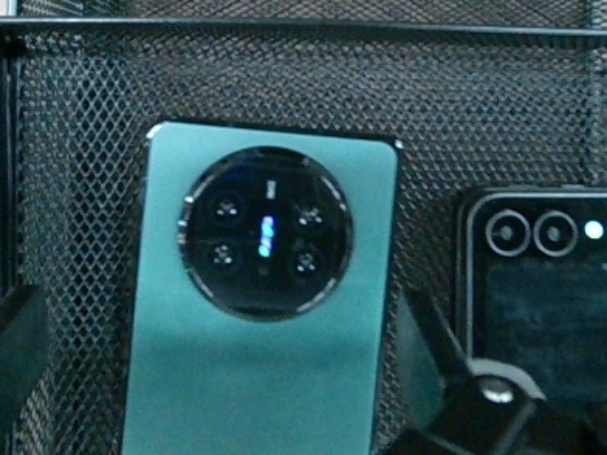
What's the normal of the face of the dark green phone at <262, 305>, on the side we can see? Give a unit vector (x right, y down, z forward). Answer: [0.07, 0.22, -0.97]
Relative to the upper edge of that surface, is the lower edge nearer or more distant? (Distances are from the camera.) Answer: more distant
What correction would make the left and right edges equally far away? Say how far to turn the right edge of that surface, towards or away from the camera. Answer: 0°
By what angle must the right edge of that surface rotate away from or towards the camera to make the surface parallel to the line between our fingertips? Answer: 0°
